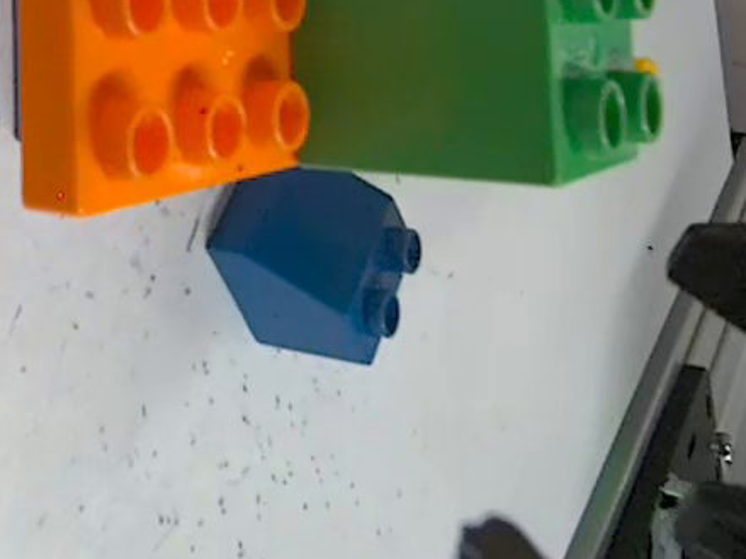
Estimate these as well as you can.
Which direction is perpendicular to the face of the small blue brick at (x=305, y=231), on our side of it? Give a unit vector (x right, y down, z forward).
(-0.19, -0.18, -0.97)
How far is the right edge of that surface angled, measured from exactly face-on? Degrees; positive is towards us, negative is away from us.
14
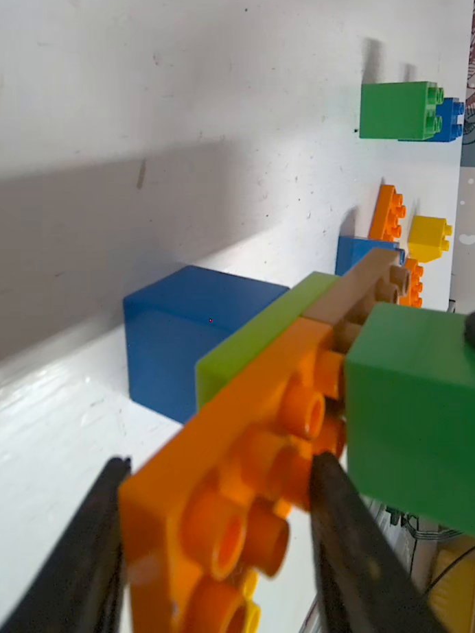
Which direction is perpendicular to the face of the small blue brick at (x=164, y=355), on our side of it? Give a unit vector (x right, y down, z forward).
(-0.35, 0.40, -0.85)
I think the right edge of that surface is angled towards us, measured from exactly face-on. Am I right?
Yes
